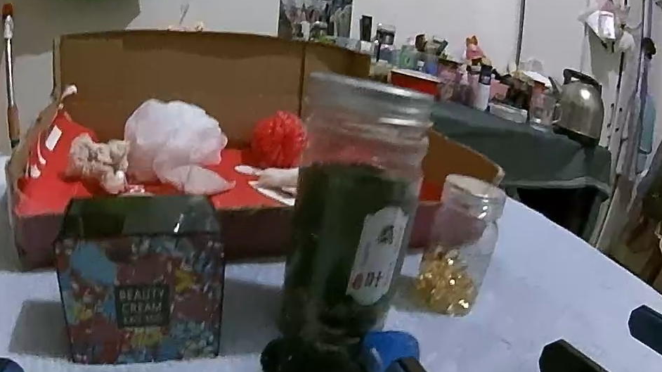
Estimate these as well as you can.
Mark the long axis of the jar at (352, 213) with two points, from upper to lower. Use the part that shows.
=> (369, 79) and (327, 346)
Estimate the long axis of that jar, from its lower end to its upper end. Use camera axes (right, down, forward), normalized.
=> x=0.13, y=-0.96, z=-0.24
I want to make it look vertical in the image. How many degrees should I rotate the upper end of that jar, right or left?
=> Turn it 9 degrees left.
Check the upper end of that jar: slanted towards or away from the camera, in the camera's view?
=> Towards the camera.
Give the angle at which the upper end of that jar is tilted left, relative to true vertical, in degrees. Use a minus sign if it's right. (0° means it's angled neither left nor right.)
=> 3
